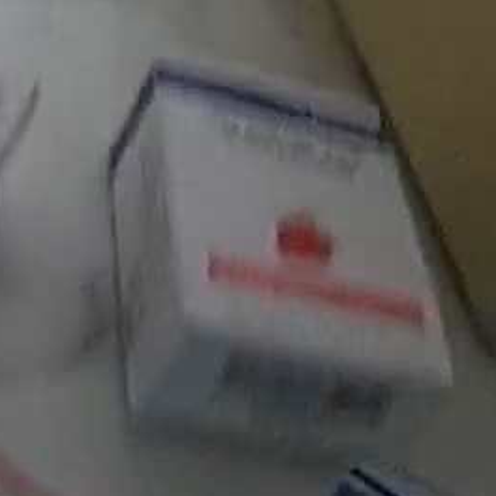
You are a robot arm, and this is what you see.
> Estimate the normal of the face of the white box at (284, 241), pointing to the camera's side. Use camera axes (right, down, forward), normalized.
[0.41, -0.68, -0.60]
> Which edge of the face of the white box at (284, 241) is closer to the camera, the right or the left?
left
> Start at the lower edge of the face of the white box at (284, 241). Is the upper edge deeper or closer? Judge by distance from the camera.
deeper
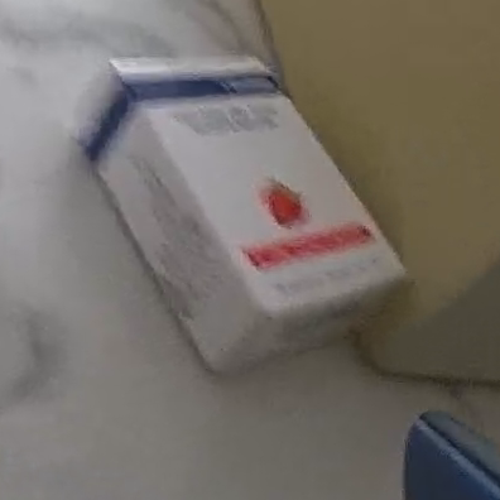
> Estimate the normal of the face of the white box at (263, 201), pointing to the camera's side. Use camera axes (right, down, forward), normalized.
[0.49, -0.57, -0.66]
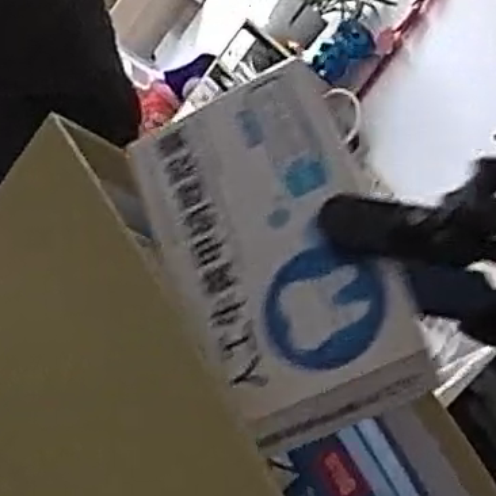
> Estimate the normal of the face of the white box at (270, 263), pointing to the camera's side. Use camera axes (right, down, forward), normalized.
[-0.31, -0.48, -0.82]
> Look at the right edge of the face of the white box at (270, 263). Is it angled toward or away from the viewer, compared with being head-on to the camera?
toward
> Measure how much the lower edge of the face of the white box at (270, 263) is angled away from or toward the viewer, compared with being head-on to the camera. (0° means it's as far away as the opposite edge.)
30° toward
